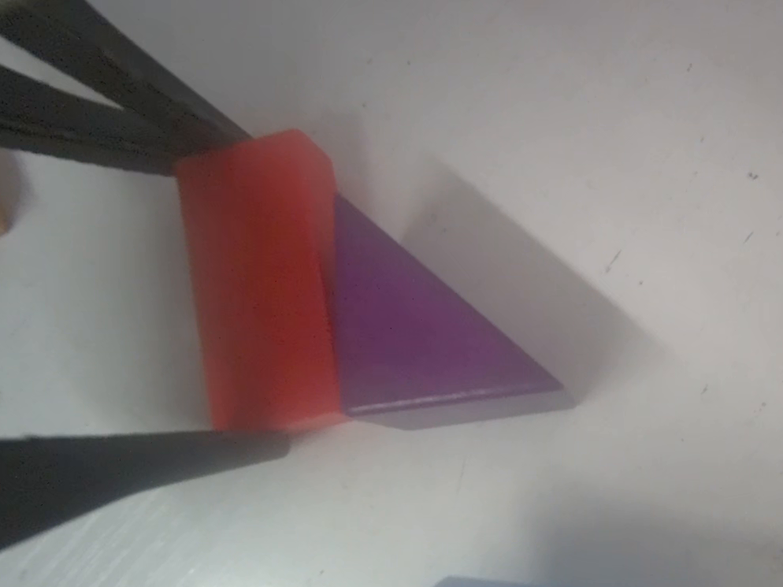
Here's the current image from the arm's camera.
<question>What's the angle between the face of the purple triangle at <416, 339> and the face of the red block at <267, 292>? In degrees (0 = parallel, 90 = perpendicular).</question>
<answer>9°</answer>
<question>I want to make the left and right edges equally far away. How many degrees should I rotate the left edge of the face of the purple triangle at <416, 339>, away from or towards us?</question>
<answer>turn it towards us by 17°</answer>
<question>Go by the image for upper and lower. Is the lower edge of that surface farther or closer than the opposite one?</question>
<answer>closer</answer>
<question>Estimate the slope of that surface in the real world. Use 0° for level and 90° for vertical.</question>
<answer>6°</answer>
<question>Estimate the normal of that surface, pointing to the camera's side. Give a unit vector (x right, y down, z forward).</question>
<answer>(-0.32, -0.38, -0.87)</answer>
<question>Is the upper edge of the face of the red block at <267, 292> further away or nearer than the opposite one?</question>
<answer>further away</answer>
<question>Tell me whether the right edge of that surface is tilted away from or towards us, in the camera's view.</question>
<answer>towards</answer>
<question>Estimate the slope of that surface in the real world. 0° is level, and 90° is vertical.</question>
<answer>5°</answer>
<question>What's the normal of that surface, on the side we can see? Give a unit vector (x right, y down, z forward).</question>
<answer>(-0.37, -0.24, -0.89)</answer>
